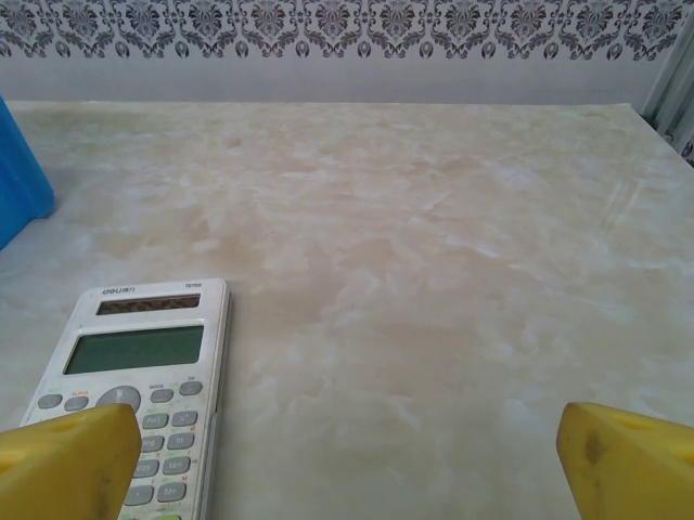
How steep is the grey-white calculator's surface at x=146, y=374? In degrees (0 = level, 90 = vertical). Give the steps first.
Normal (right, down, forward): x=-0.01, y=-0.73, z=-0.68
Up: x=-0.01, y=-0.72, z=-0.69
Result: 1 degree.
